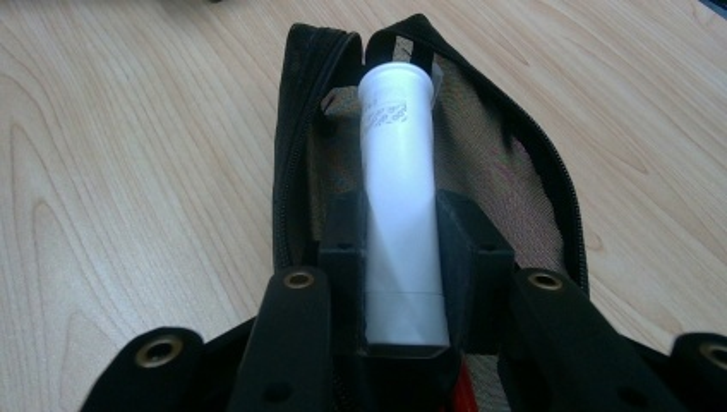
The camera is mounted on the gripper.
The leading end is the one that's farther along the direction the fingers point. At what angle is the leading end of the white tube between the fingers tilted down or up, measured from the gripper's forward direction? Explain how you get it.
Ends: upper (394,63); lower (407,346)
Axis, lower to upper (right, down, forward): x=-0.01, y=-0.94, z=0.35
Fingers: x=-0.01, y=-0.31, z=0.95
Result: 52° up.

